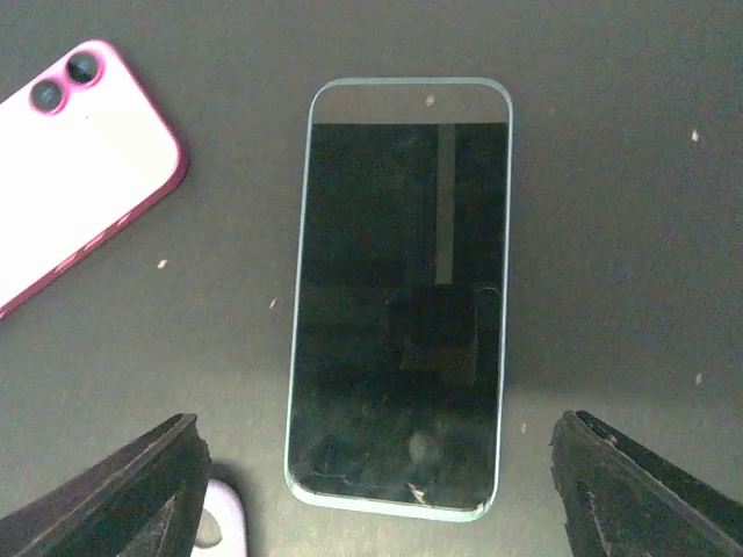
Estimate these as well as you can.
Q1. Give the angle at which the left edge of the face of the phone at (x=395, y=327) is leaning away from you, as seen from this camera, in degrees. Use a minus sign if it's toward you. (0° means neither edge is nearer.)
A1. 6

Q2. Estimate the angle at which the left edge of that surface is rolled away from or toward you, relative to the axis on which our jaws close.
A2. 8° away

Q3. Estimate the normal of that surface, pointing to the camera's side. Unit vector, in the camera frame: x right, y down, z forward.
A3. (-0.15, -0.07, -0.99)

